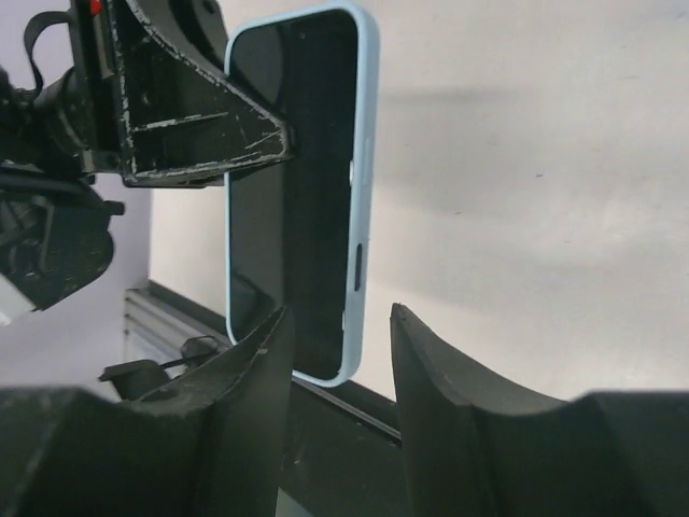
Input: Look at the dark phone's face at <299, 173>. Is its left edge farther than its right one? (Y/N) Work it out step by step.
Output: Normal (right, down, forward): x=-0.56, y=0.11, z=-0.82
Result: Y
